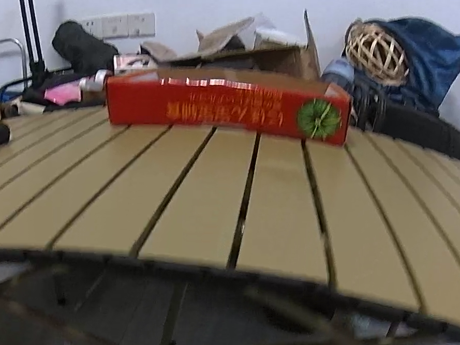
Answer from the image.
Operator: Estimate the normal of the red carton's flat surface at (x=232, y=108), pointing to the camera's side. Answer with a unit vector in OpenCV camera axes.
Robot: x=-0.14, y=0.37, z=-0.92
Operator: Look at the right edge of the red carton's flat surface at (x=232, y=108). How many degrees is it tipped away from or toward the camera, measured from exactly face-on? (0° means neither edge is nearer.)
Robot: 8 deg toward the camera.
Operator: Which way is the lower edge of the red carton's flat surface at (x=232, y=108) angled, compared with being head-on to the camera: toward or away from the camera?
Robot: Away from the camera.
